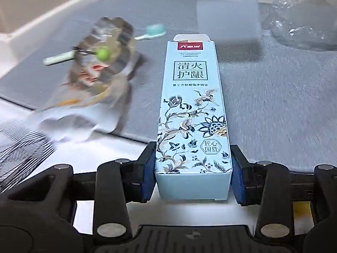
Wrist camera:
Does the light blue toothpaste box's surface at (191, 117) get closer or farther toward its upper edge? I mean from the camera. Farther
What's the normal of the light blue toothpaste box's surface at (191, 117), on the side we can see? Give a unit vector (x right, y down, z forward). (-0.10, -0.67, -0.74)
